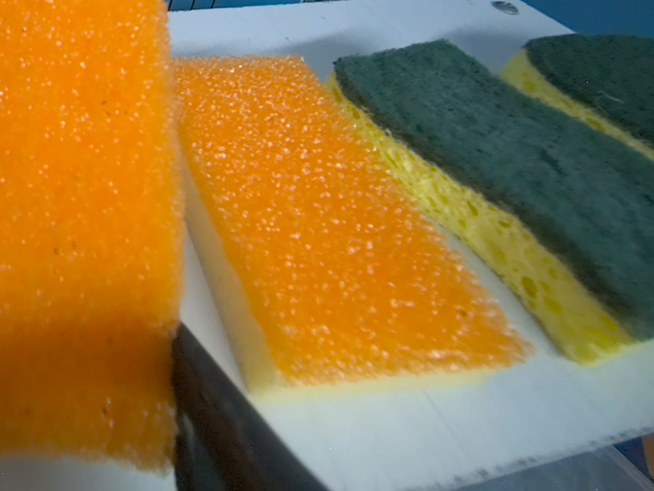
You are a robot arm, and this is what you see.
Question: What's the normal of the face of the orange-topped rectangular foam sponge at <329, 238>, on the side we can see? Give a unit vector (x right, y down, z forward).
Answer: x=0.49, y=-0.50, z=-0.72

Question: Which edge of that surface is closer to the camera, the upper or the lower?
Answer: the lower edge

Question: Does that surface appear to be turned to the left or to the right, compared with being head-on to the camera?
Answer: to the right

